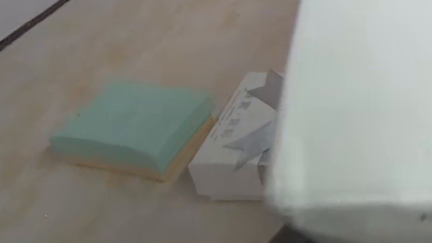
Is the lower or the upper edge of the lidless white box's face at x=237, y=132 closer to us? Lower.
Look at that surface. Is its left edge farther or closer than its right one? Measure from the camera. Farther.
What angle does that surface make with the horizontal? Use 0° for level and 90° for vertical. 1 degree.
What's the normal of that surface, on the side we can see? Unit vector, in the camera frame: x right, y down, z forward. x=-0.31, y=-0.68, z=-0.66
